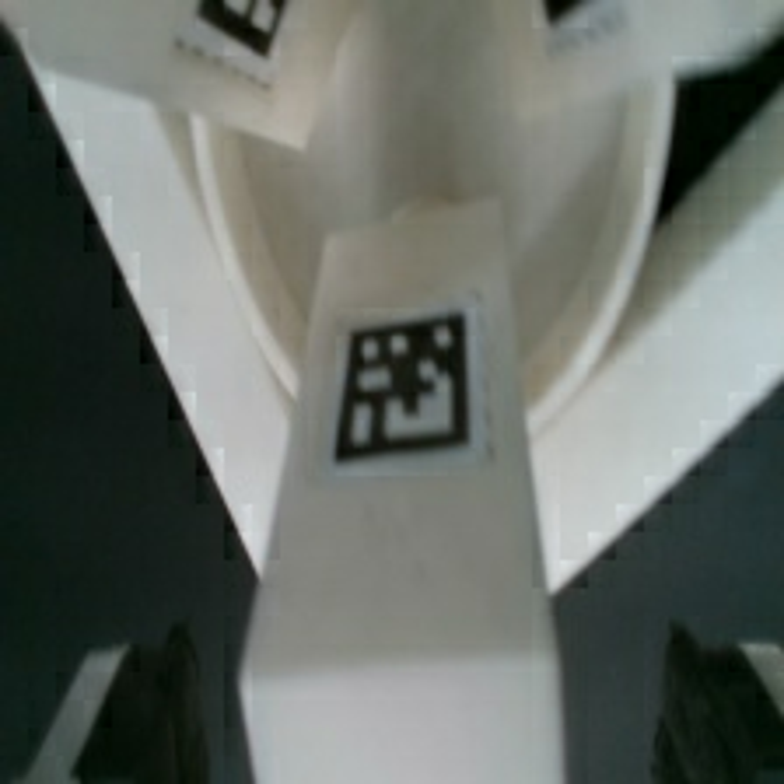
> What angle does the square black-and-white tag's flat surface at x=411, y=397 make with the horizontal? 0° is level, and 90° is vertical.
73°
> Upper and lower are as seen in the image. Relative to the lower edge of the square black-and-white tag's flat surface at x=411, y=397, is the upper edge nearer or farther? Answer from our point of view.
Farther
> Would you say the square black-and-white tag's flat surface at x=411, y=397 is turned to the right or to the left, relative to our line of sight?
Left
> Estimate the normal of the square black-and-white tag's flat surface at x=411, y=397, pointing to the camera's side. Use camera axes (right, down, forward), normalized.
[-0.19, -0.82, -0.54]
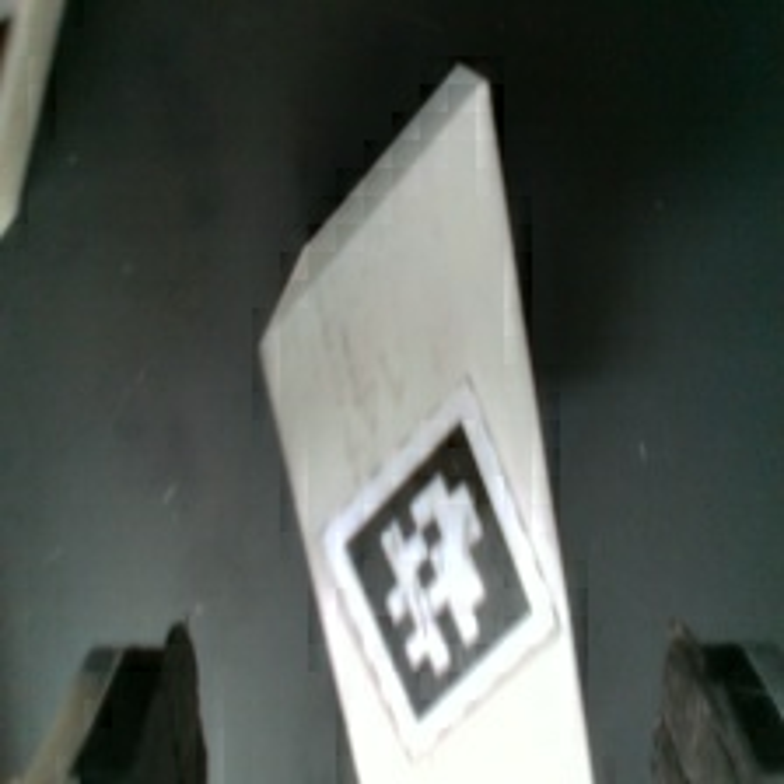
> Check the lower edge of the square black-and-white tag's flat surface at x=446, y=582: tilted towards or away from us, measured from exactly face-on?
Away
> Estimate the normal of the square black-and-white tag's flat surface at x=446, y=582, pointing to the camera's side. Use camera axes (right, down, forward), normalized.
[-0.04, 0.31, -0.95]
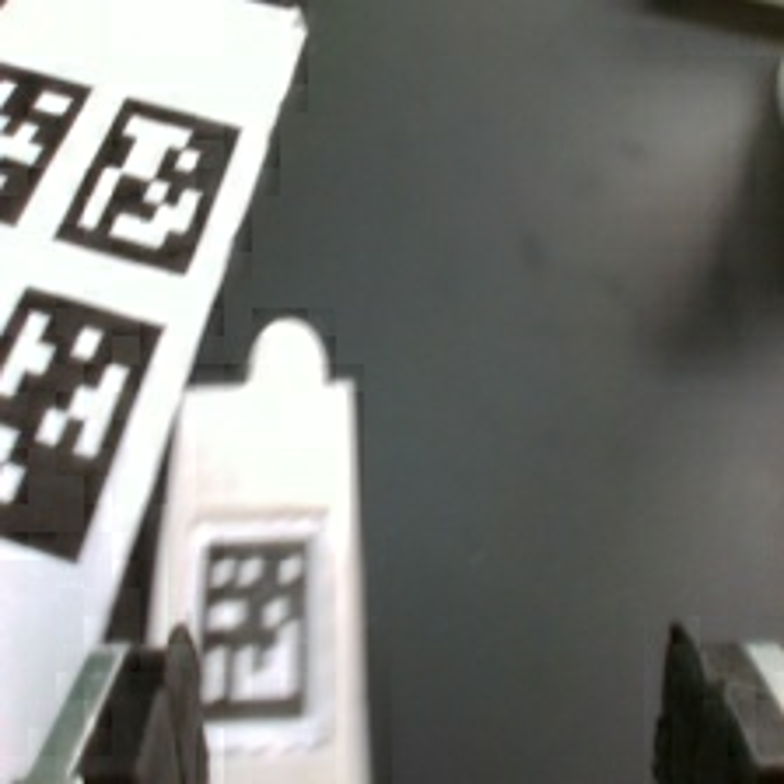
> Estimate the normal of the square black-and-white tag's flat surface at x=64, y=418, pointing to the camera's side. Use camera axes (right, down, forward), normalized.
[0.00, -0.65, -0.76]
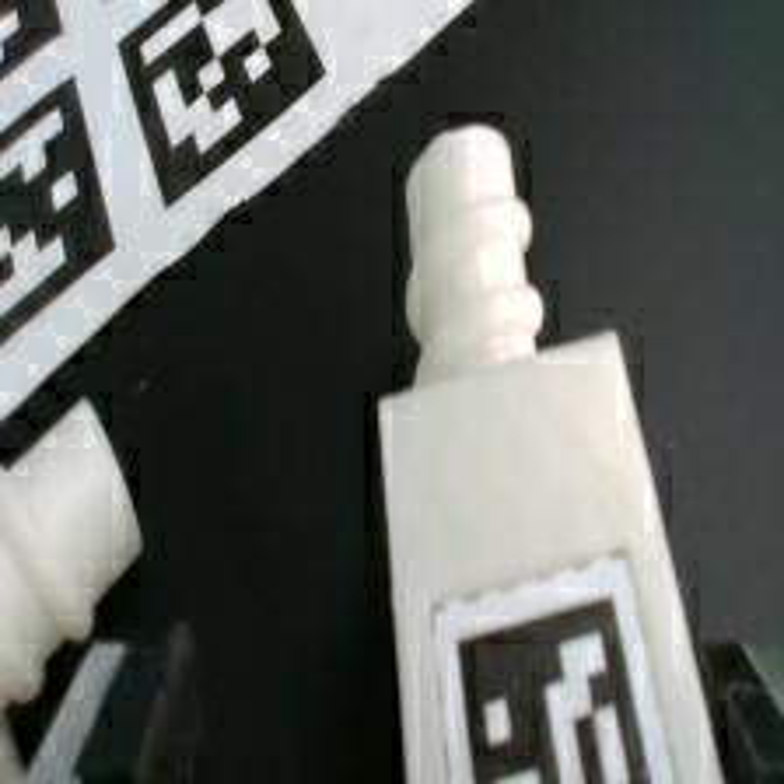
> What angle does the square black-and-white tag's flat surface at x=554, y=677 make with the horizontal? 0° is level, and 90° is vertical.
2°
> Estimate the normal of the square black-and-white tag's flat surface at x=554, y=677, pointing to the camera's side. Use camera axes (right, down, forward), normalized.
[-0.11, -0.49, -0.86]
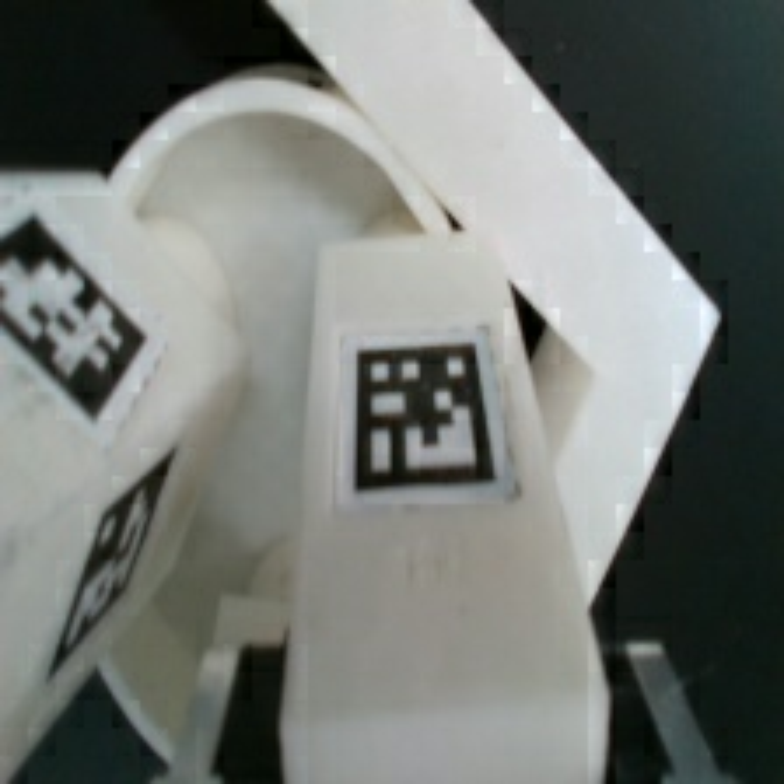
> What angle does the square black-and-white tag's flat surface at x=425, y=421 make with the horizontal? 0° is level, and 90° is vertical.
73°
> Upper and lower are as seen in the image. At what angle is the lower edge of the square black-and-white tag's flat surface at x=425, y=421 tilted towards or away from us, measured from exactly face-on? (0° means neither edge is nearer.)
49° towards
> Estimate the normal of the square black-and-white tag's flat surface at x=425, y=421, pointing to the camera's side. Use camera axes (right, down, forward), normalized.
[-0.04, -0.77, -0.63]
